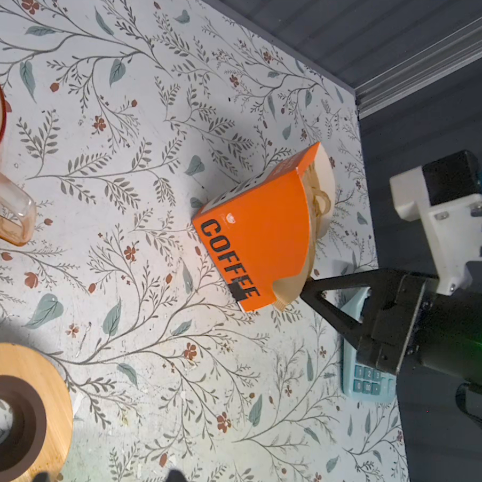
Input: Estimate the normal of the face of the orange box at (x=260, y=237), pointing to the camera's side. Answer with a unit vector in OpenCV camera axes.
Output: [-0.37, 0.47, -0.80]
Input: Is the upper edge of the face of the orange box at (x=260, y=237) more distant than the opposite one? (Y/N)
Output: N
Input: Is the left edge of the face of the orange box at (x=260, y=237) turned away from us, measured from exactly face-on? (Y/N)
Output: Y
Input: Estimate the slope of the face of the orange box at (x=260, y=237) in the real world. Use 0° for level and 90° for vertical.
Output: 85°
